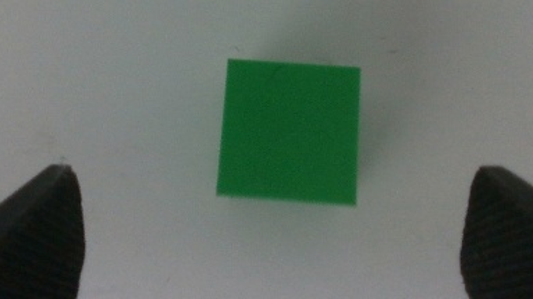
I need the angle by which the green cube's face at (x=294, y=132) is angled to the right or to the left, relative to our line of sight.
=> to the right by 3°
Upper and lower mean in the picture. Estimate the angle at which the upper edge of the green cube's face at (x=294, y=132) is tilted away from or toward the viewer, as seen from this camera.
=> away from the viewer by 1°
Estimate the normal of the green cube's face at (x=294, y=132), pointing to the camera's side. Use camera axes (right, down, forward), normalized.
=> x=0.02, y=0.01, z=-1.00
